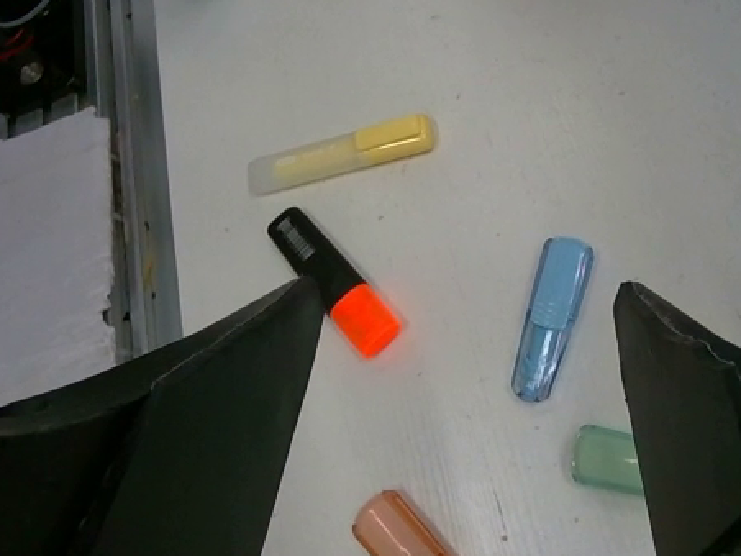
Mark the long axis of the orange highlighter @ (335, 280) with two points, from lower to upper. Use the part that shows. (388, 344) and (280, 214)
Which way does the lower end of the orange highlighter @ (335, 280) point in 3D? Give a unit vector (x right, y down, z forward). (0.57, 0.66, -0.49)
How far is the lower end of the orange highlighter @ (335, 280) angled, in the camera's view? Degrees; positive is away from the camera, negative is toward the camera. -32
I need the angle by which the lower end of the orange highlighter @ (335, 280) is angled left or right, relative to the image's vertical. right by 39 deg
